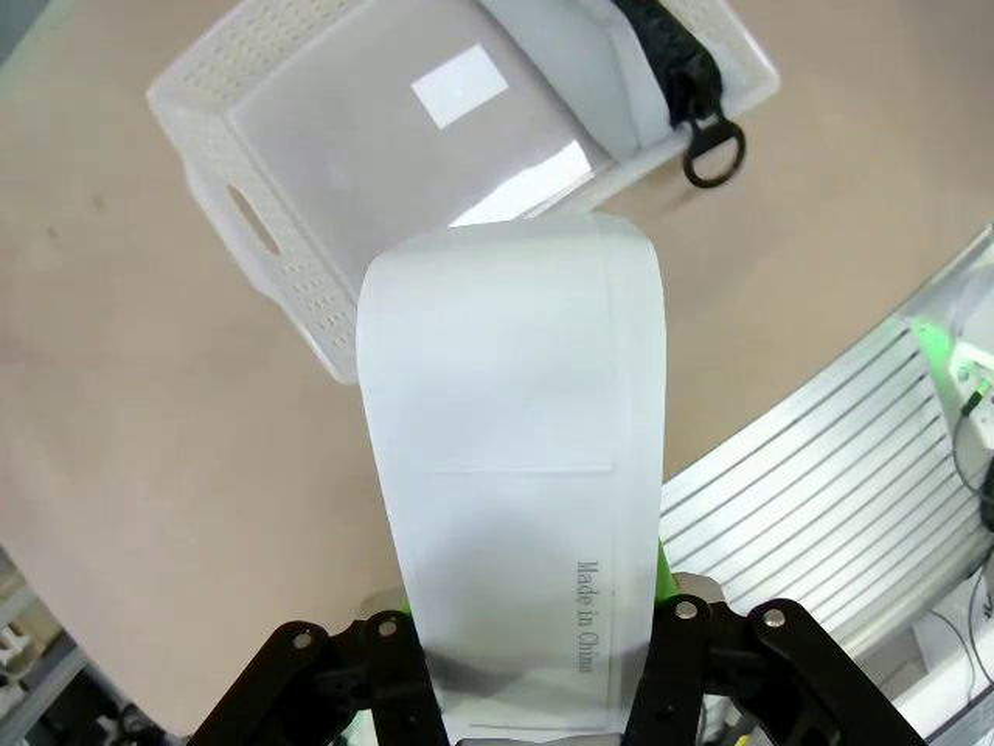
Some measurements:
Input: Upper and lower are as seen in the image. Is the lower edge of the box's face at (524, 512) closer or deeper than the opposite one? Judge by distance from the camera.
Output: Deeper
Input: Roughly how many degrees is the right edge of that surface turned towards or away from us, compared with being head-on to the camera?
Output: Towards by 5°
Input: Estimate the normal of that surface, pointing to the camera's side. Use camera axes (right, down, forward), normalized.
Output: [-0.12, 0.30, -0.95]
